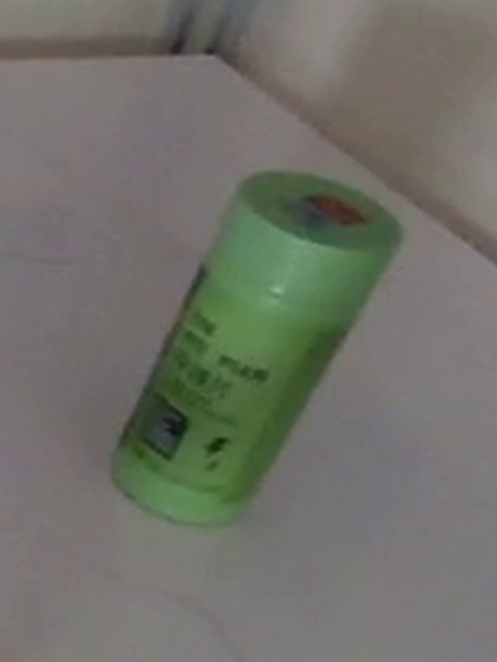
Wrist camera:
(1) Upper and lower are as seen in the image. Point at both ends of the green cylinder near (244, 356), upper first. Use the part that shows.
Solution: (337, 181) and (160, 515)
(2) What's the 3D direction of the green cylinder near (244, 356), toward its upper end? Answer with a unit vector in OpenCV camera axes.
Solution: (0.38, -0.82, -0.43)
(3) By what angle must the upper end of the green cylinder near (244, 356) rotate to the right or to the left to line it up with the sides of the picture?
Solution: turn it to the left by 28 deg
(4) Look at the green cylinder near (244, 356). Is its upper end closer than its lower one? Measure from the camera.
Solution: yes
